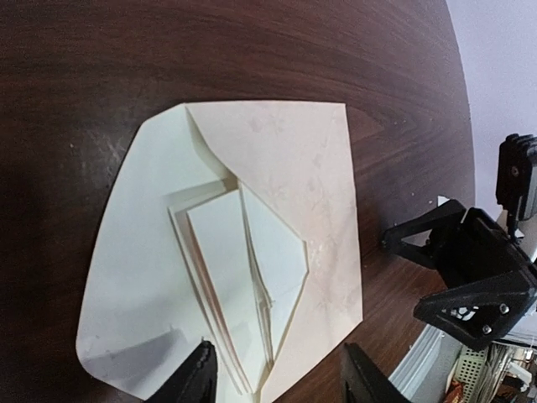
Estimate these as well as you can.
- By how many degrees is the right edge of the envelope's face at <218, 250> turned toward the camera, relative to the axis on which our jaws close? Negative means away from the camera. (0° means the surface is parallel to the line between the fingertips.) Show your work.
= Normal (right, down, forward): [0.64, 0.03, -0.77]
Line between the fingertips: [1.00, 0.00, -0.04]
Result: -42
